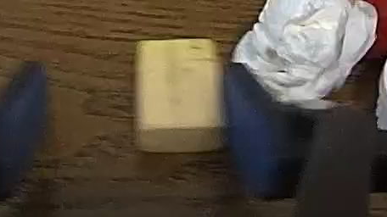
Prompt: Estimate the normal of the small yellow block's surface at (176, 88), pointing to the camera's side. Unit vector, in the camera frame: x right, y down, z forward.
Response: (-0.01, -0.62, -0.78)

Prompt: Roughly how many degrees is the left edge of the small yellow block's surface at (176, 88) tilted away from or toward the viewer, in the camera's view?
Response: 2° away

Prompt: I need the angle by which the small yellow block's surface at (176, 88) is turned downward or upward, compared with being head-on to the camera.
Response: 40° up

